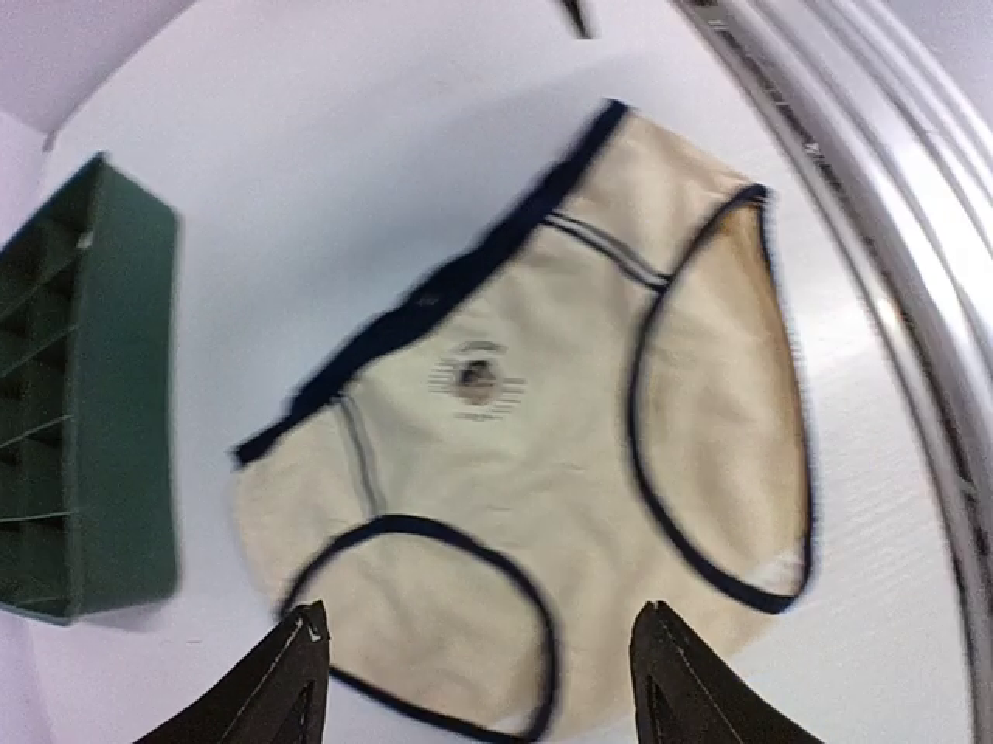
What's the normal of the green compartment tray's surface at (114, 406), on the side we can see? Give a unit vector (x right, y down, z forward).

[0.96, -0.23, -0.16]

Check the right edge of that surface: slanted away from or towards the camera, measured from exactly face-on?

away

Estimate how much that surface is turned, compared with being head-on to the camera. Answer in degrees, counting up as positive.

14

